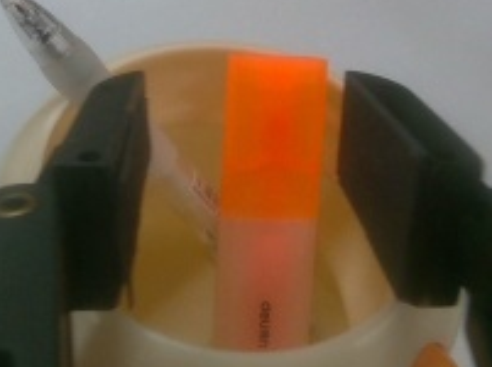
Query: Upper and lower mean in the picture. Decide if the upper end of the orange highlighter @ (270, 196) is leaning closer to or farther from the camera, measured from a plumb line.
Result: farther
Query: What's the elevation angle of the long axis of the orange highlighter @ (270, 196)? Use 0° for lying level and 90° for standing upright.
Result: 50°
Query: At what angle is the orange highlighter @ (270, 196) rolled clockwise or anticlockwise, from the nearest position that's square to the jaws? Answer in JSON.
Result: {"direction": "clockwise", "degrees": 3}
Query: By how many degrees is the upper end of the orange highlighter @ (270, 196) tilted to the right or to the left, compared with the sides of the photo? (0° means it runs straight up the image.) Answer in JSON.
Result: {"direction": "right", "degrees": 3}
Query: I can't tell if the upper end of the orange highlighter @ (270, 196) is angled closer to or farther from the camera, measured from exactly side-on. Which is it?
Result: closer
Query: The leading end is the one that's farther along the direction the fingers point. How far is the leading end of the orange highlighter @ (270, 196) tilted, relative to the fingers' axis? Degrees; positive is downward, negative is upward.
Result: -75
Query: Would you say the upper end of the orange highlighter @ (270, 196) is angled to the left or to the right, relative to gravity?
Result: left
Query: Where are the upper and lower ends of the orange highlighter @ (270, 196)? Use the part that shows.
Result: (278, 55) and (261, 352)
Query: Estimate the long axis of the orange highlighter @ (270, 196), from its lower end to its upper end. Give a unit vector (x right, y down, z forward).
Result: [0.06, -0.97, -0.22]
